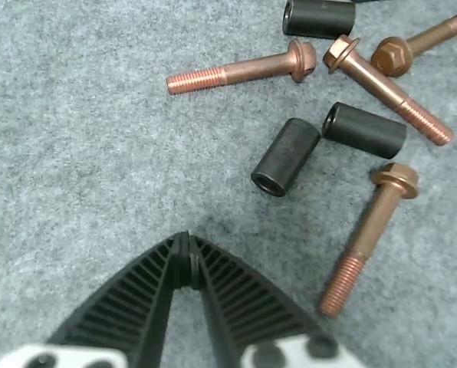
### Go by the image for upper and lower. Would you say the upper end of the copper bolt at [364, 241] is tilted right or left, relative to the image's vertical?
right

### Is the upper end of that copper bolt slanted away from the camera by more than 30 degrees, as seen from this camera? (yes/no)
no

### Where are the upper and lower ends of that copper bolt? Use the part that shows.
[405, 165] and [324, 314]

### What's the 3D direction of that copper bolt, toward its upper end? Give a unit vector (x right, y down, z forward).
[0.53, -0.82, 0.21]

